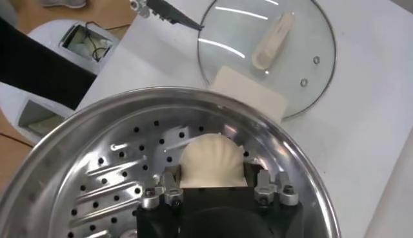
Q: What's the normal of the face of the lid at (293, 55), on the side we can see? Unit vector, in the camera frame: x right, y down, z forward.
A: [0.07, -0.10, -0.99]
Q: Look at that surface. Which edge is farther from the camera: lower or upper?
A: upper
